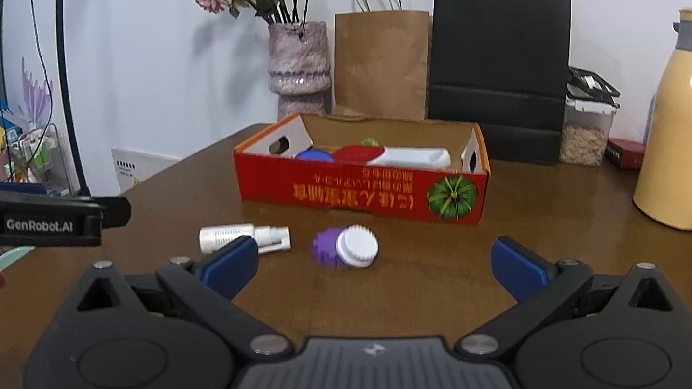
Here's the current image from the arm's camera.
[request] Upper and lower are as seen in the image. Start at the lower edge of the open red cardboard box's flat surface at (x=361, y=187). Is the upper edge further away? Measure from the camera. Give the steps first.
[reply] Normal (right, down, forward): (-0.27, 0.48, -0.84)
Result: No.
